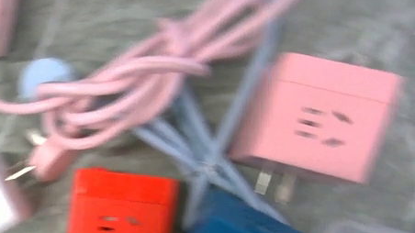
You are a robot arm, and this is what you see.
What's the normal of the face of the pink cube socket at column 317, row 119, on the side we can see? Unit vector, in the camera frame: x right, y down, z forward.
x=0.21, y=-0.15, z=-0.96
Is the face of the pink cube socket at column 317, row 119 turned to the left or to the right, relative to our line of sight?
Right.
